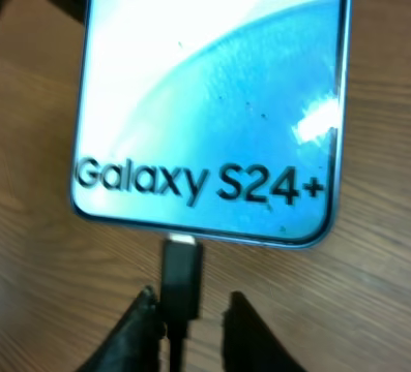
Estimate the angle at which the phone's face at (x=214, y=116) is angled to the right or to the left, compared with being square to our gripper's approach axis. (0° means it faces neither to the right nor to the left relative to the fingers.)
21 deg left.
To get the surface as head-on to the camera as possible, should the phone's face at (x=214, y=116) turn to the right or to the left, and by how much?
Turn it 17 deg right.
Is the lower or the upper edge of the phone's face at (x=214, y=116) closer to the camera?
Lower.
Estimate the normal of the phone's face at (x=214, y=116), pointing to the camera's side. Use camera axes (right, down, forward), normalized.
x=-0.31, y=-0.09, z=-0.95
